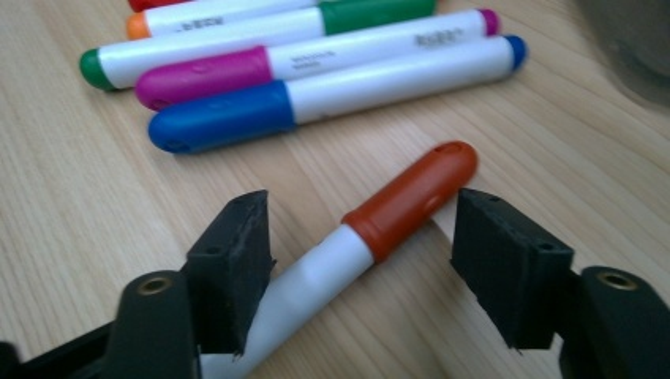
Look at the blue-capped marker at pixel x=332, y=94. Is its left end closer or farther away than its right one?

Closer.

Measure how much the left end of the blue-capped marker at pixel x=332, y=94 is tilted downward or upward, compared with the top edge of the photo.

12° down.

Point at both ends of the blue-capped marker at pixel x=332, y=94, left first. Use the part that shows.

x=149, y=135 and x=525, y=53

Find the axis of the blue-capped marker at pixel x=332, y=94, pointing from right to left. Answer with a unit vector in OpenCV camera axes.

(-0.96, 0.25, -0.15)

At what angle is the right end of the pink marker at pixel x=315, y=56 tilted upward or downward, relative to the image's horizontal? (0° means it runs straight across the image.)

12° up.

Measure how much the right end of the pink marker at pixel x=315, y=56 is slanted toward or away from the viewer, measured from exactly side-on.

11° away.

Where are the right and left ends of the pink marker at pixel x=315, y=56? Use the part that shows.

x=498, y=19 and x=136, y=93

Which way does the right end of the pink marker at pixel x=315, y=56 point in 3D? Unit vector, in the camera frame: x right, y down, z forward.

(0.96, -0.25, 0.13)

